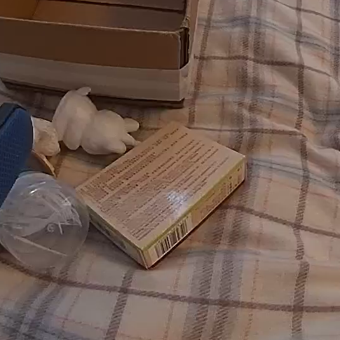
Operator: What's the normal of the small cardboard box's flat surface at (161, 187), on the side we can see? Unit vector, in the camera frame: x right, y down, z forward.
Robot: (-0.11, -0.66, -0.74)
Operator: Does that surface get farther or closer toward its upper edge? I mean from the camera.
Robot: farther
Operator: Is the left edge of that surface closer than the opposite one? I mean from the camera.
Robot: no
